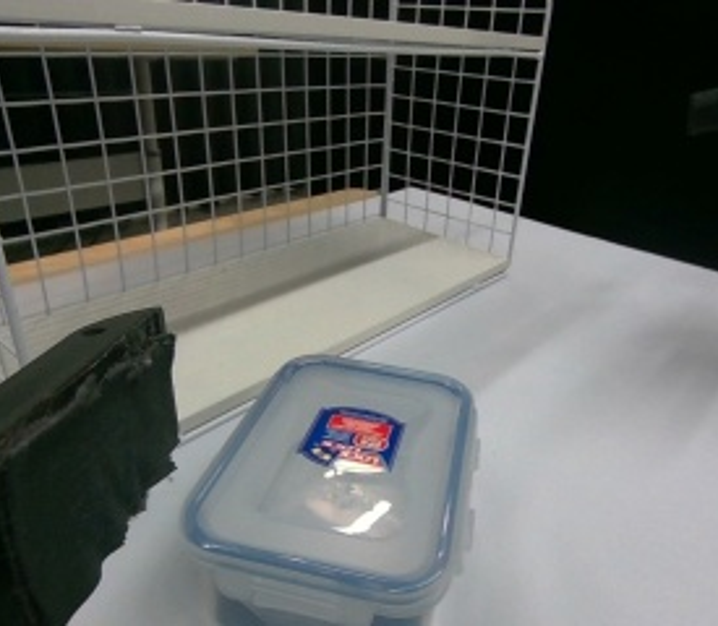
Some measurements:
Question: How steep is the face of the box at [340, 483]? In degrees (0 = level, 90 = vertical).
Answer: 0°

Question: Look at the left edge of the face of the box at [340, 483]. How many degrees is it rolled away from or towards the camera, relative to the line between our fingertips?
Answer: Towards by 5°

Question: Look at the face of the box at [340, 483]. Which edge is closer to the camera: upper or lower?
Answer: Lower

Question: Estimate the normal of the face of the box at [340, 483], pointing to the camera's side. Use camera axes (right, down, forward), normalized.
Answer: (0.06, -0.89, -0.46)

